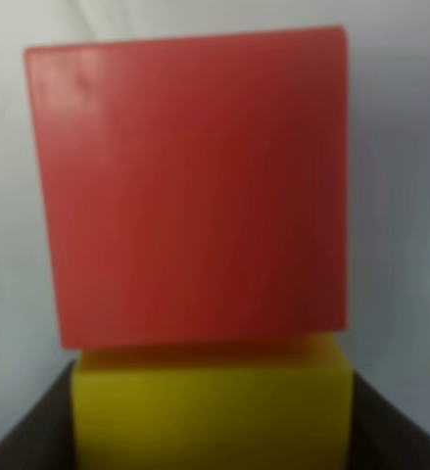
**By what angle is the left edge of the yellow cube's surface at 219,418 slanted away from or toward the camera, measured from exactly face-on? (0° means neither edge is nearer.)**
3 degrees toward the camera

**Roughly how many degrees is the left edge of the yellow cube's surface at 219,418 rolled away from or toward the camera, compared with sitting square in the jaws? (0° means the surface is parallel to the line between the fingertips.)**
3 degrees away from the camera

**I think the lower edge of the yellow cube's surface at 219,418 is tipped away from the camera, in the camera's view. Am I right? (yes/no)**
Yes

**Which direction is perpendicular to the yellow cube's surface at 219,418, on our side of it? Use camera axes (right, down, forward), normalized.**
x=0.05, y=0.26, z=-0.97

